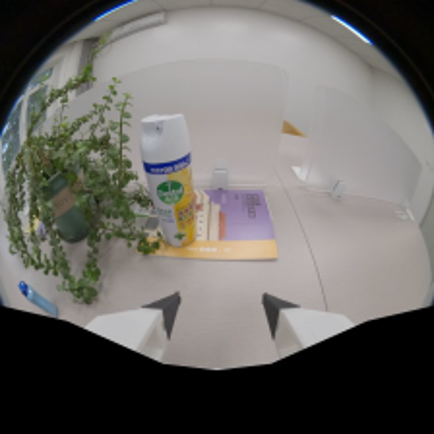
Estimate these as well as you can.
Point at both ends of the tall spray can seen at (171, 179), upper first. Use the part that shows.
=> (162, 114) and (183, 245)
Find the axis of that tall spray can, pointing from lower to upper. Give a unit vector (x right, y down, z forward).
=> [0.01, -0.74, -0.68]
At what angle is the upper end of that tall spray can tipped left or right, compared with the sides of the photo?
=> left by 9°
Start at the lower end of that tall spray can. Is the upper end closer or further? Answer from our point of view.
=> closer
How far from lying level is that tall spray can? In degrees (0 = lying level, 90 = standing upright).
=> 87°
